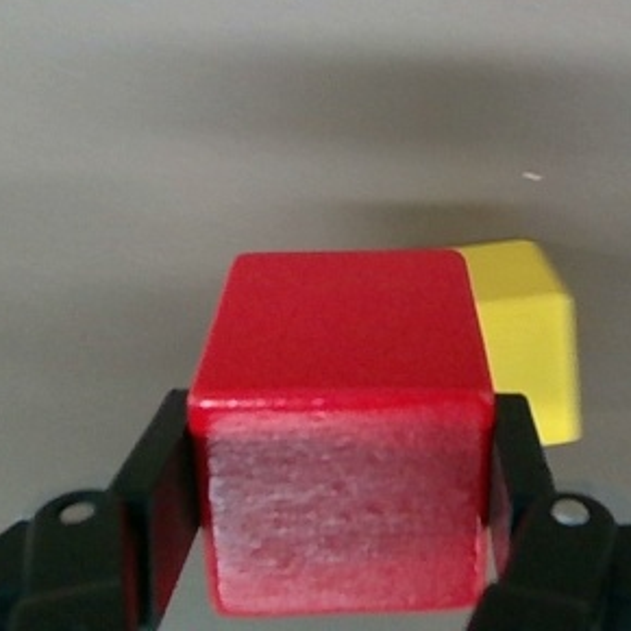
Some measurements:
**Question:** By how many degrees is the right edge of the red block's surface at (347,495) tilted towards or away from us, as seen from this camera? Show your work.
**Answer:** Normal (right, down, forward): [-0.07, 0.50, -0.87]
Result: towards us by 2°

